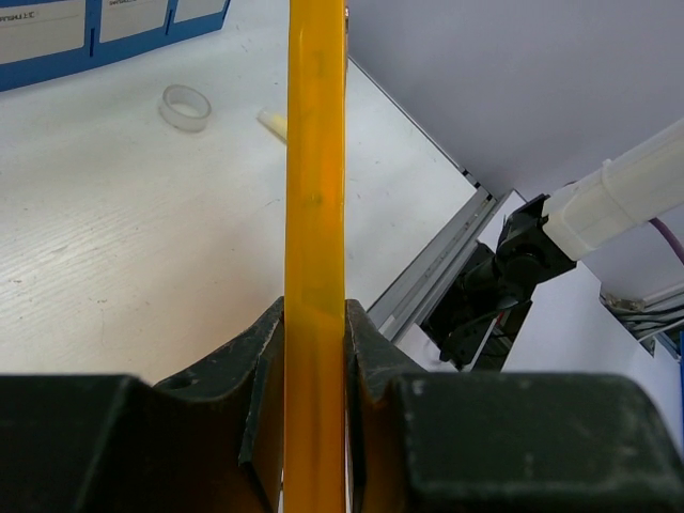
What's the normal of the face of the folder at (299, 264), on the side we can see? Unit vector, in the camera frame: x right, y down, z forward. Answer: x=-0.06, y=-0.08, z=-0.99
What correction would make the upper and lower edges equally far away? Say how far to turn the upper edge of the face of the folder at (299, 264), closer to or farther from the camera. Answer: Turn it 4 degrees closer to the camera.
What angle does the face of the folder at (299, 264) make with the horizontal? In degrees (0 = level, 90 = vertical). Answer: 43 degrees.
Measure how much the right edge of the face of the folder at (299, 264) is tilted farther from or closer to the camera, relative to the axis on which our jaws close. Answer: 4 degrees closer.
